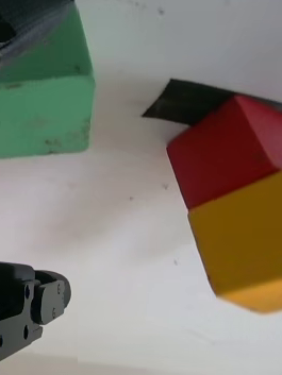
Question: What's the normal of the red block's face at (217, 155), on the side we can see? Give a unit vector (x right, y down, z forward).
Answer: [-0.74, -0.22, -0.64]

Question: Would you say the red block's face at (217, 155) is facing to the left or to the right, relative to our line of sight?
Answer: to the left

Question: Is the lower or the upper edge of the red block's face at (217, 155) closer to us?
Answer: the lower edge

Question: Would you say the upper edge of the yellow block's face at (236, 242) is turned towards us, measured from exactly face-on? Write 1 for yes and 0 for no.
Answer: 0

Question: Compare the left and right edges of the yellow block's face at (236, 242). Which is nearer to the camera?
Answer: the right edge

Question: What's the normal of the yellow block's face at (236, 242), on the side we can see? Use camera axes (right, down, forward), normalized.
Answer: [-0.68, -0.26, -0.69]

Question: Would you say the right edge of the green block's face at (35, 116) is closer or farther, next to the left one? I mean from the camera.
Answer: farther

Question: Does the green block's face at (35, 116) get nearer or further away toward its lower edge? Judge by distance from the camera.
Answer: further away

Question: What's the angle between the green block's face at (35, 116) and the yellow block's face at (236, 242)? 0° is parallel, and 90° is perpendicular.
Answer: 90°

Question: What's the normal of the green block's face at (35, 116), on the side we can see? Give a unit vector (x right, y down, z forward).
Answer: [0.21, 0.83, -0.52]

